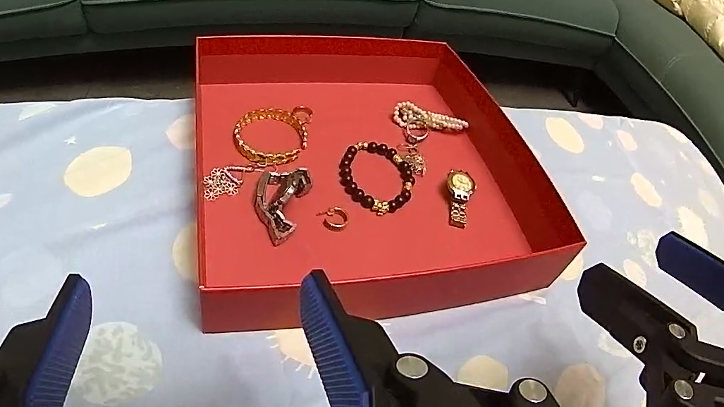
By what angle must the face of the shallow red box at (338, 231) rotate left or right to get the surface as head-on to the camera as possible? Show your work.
Normal (right, down, forward): [0.23, -0.65, -0.72]
Result: Turn it 15° left.
